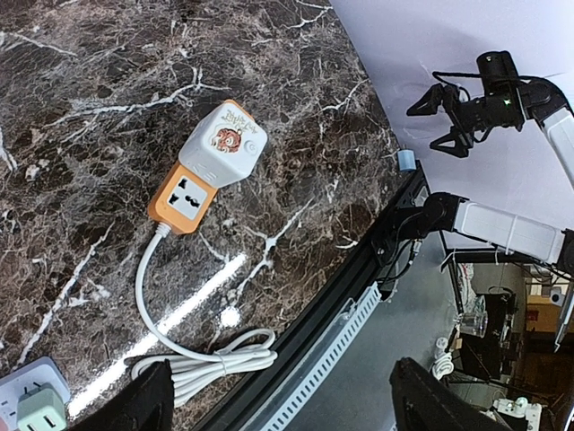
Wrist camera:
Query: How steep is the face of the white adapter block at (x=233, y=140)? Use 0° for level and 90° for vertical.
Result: 1 degree
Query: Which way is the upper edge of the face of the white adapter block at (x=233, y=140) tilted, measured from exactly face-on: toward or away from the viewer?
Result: away from the viewer
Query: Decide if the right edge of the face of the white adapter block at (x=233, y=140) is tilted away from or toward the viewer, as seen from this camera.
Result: away from the viewer
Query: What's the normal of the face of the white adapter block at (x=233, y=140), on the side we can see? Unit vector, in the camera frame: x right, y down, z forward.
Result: x=0.66, y=-0.09, z=-0.75
